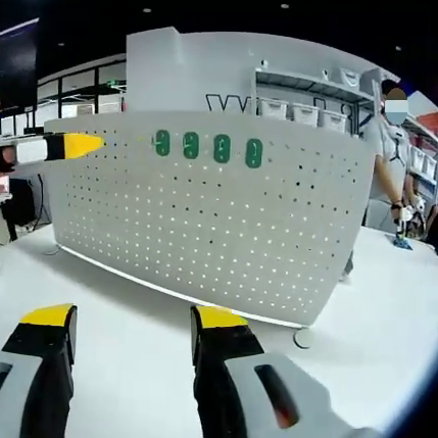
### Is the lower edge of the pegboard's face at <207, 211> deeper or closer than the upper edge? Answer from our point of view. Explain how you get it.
Normal (right, down, forward): [-0.19, 0.35, -0.92]
Result: deeper

